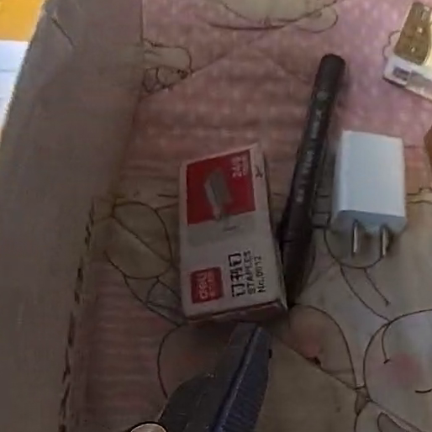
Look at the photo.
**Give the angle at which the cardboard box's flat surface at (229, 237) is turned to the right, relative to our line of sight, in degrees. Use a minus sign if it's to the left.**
-18

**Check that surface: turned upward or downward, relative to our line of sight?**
Upward

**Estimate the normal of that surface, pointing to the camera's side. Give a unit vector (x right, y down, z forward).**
(-0.30, -0.44, -0.85)

